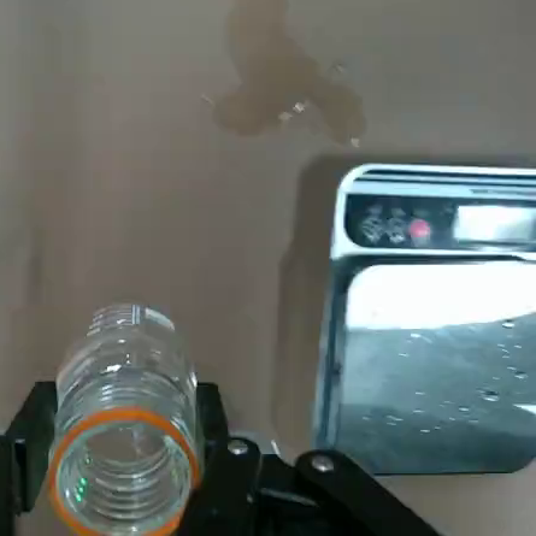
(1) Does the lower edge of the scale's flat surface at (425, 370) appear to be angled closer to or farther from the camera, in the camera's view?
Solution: Farther
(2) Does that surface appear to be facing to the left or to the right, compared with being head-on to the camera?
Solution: Right
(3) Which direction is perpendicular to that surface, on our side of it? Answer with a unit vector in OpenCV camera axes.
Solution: [0.25, 0.18, -0.95]
